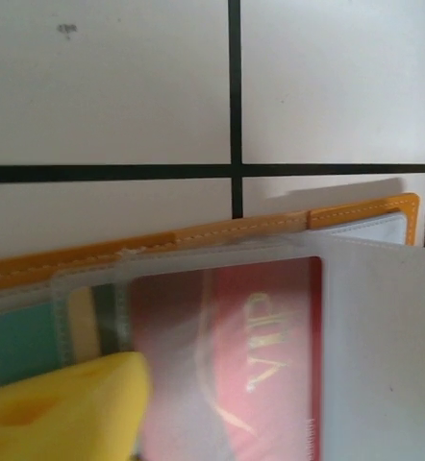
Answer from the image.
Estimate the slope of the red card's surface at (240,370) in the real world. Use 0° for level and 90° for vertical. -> 2°
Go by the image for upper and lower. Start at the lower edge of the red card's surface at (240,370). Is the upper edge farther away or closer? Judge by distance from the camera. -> Closer
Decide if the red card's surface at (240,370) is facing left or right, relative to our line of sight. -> Right
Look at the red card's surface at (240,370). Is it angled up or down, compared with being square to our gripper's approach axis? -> Up
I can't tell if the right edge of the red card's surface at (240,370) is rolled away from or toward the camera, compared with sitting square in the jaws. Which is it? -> Away from the camera
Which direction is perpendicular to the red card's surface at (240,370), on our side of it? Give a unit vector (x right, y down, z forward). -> (0.41, 0.13, -0.90)
